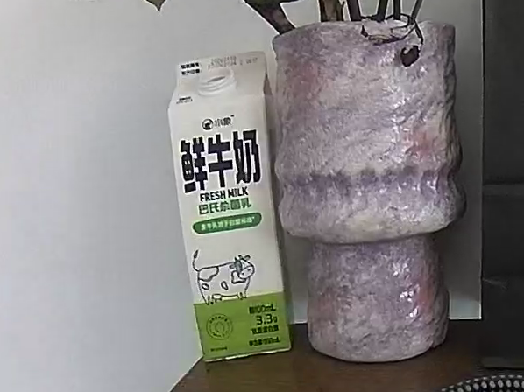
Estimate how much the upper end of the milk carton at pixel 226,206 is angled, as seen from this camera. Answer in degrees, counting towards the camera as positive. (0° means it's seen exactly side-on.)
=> 8
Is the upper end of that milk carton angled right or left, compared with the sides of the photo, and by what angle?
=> Left by 6°
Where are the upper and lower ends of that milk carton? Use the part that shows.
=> 214,56 and 247,356
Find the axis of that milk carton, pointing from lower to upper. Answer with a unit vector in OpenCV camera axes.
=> [-0.12, -0.99, -0.12]
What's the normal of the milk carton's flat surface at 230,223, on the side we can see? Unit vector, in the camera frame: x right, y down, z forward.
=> [-0.12, 0.14, -0.98]
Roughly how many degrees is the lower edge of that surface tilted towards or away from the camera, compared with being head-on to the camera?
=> Away from the camera by 10°
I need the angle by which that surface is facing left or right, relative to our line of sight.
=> Left by 10°
